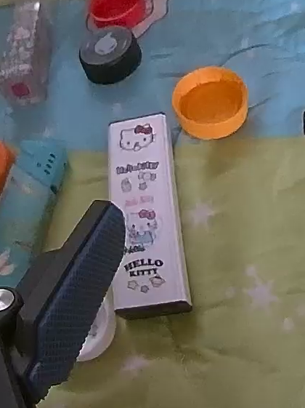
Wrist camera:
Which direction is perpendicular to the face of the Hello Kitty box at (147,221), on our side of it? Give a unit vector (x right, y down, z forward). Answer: x=-0.26, y=-0.43, z=-0.87
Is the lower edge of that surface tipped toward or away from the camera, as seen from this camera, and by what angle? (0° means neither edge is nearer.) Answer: Toward by 24 degrees.
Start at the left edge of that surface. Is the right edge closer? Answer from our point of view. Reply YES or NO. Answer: YES
